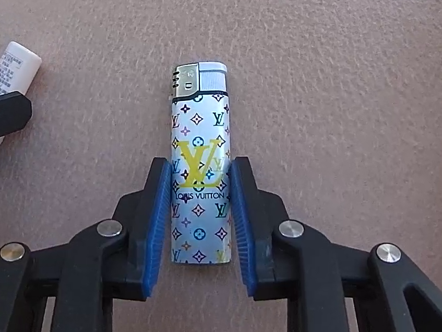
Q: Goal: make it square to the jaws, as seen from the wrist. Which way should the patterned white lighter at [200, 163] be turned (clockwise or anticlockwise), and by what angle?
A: turn it anticlockwise by 1°
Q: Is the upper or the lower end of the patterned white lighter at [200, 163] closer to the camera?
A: lower
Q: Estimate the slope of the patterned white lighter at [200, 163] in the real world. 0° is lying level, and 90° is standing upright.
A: 1°
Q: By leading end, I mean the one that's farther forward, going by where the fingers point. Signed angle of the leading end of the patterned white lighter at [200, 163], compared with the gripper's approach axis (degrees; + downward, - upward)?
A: -54
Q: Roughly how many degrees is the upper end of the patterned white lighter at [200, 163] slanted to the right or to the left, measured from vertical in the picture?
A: right by 1°
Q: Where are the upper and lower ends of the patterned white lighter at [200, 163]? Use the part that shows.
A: [201, 61] and [198, 264]
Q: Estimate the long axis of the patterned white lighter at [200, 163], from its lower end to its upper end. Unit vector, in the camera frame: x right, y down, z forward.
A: x=0.00, y=-0.99, z=0.12
